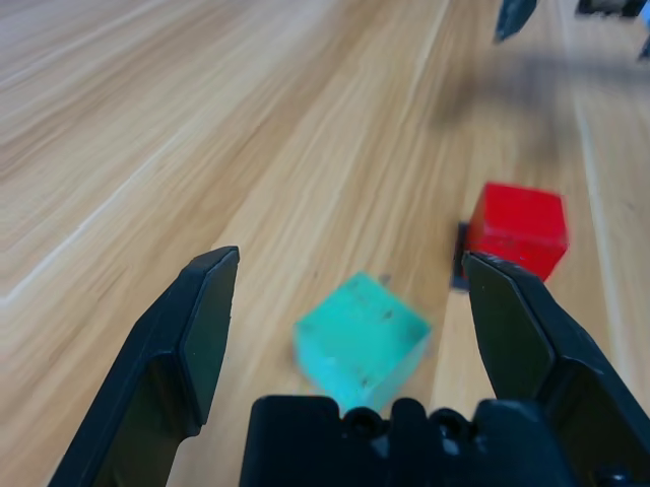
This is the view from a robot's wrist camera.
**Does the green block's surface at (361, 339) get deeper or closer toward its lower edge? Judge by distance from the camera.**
closer

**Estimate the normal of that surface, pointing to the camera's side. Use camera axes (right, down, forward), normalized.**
[-0.03, -0.68, -0.74]

